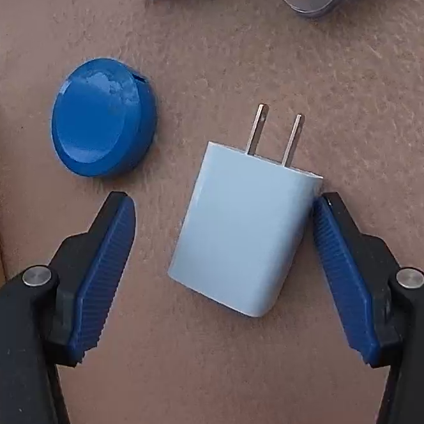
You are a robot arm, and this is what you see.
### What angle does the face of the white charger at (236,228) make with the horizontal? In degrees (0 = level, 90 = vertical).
2°

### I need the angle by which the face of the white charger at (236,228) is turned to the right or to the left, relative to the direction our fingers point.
28° to the left

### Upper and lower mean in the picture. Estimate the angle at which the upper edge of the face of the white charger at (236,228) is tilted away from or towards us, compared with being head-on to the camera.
6° towards us

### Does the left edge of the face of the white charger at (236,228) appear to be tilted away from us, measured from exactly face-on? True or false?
true

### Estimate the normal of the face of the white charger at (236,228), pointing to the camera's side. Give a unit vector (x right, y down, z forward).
(-0.45, 0.06, -0.89)

